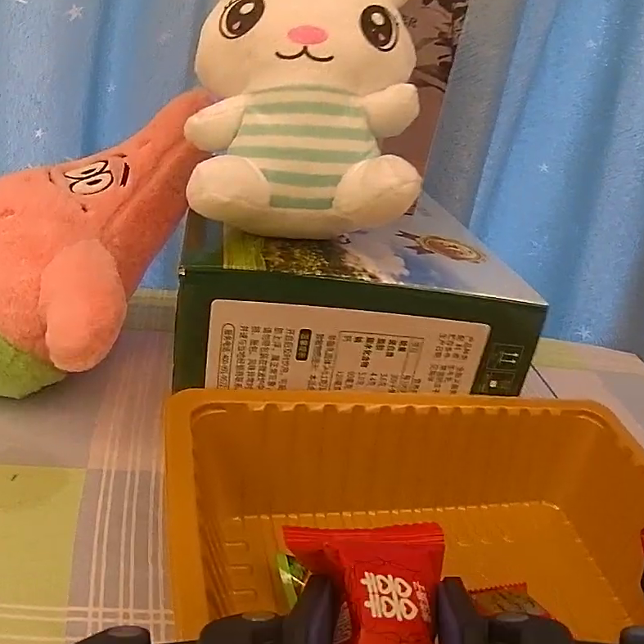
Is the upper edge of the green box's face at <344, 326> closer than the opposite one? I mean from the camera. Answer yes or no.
yes

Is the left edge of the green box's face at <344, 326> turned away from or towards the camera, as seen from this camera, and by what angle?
12° towards

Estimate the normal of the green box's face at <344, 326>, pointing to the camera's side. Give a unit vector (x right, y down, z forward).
x=0.16, y=0.40, z=-0.90

